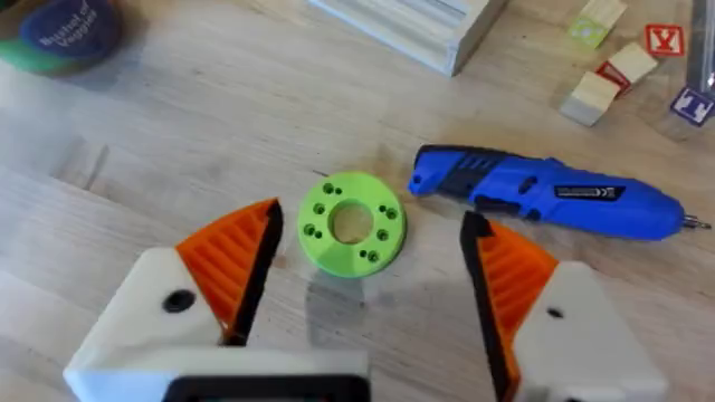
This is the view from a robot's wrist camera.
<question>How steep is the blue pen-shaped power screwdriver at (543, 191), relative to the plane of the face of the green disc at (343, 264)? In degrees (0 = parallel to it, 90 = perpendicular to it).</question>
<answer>4 deg</answer>
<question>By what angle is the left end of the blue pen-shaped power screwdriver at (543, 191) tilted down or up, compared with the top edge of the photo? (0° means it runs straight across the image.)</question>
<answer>13 deg up</answer>
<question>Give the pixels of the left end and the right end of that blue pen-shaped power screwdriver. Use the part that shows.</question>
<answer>(414, 162) and (710, 230)</answer>
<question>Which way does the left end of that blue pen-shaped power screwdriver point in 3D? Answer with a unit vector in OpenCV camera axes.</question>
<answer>x=-0.94, y=-0.25, z=0.23</answer>
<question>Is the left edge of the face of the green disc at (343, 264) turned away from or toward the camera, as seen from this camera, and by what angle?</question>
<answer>7 deg away from the camera</answer>
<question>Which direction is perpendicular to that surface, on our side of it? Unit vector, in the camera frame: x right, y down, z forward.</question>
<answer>x=-0.09, y=-0.24, z=-0.97</answer>
